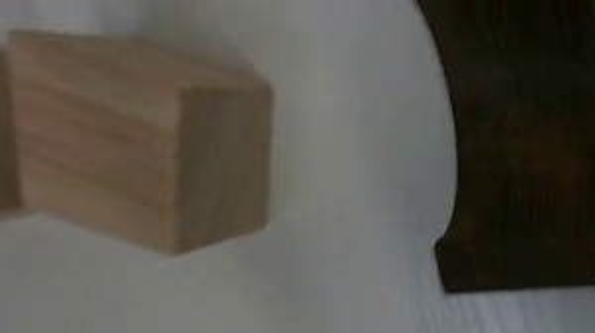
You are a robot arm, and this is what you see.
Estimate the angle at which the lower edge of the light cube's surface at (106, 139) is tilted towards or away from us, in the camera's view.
11 degrees away.
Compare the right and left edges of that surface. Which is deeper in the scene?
Left.
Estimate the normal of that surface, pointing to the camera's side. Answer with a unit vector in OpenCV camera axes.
(-0.44, 0.15, -0.89)
